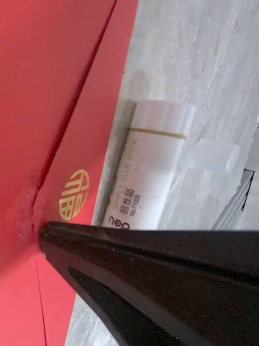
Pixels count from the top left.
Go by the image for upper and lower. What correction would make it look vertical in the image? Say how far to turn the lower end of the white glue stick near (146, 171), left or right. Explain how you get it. Ends: lower (124, 235); upper (171, 101)
Result: Turn it 19 degrees right
